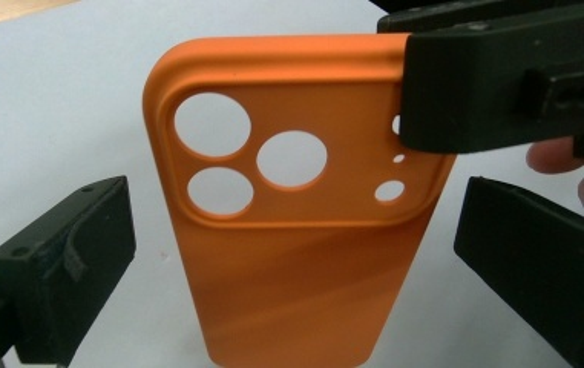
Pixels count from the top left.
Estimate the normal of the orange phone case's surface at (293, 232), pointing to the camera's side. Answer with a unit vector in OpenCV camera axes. [0.07, 0.62, -0.78]
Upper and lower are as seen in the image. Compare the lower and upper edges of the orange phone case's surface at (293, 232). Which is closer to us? Upper.
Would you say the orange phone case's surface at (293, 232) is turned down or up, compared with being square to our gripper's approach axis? Down.
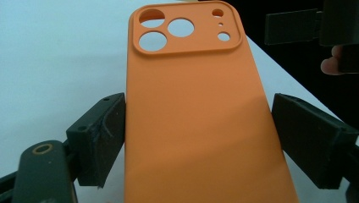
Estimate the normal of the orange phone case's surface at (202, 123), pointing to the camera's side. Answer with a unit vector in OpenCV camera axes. [0.01, -0.37, -0.93]
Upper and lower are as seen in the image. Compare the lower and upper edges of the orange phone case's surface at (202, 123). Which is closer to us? Lower.
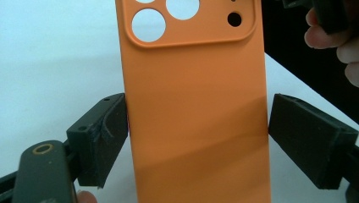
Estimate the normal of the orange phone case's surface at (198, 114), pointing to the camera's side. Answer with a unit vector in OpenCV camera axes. [0.03, -0.03, -1.00]
